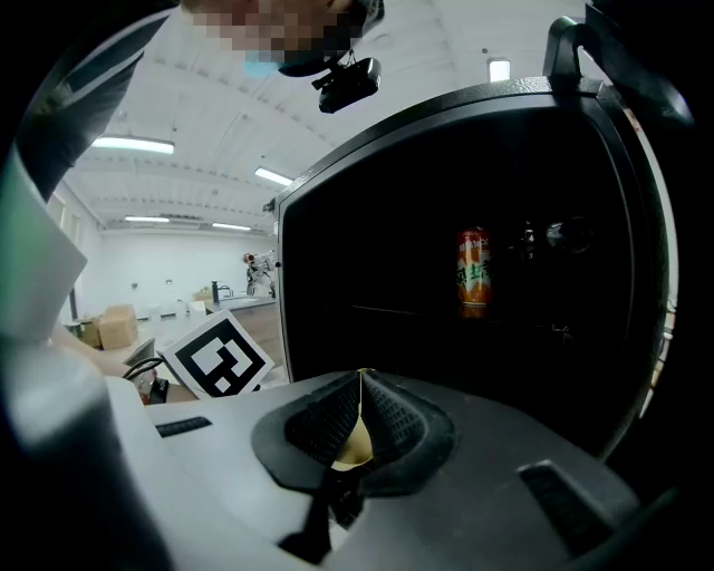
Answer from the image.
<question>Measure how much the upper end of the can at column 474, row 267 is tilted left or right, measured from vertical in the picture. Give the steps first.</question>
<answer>Ends: upper column 471, row 228; lower column 474, row 305
Result: left by 2 deg</answer>
